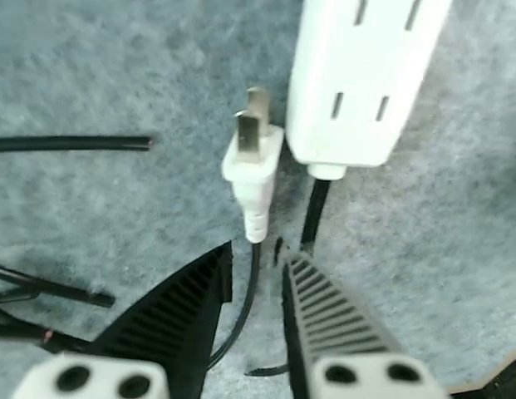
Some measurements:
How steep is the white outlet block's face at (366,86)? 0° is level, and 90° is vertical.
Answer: 4 deg
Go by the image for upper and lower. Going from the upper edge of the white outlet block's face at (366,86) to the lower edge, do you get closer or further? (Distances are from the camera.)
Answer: Further
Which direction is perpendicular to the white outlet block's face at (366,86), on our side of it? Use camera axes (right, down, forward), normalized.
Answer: (0.01, 0.58, -0.81)
